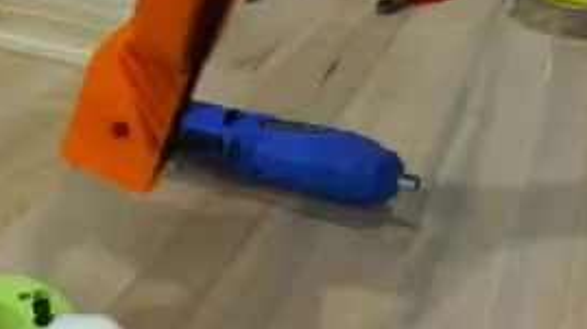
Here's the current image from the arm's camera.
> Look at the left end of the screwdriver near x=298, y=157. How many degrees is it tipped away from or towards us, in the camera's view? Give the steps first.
Ends: left x=178, y=126; right x=419, y=189
Axis, right to left (right, down, forward): x=-0.92, y=-0.25, z=0.30
Result: Away by 18 degrees
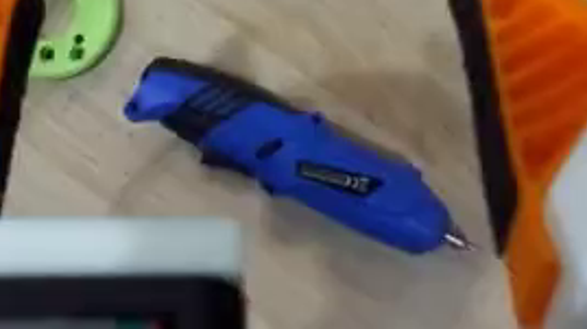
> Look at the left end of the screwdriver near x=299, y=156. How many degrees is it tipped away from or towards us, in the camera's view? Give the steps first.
Ends: left x=141, y=75; right x=473, y=245
Axis, right to left (right, down, forward): x=-0.90, y=-0.44, z=-0.04
Result: Towards by 3 degrees
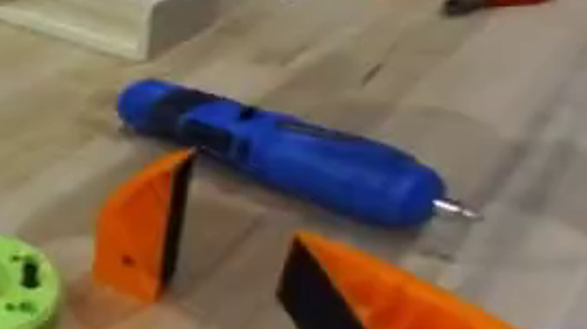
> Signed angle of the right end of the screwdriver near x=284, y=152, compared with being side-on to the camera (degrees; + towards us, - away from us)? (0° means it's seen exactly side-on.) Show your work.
Ends: right x=476, y=222; left x=121, y=93
Axis, left to right (right, down, forward): x=0.87, y=0.36, z=-0.34
Result: 22
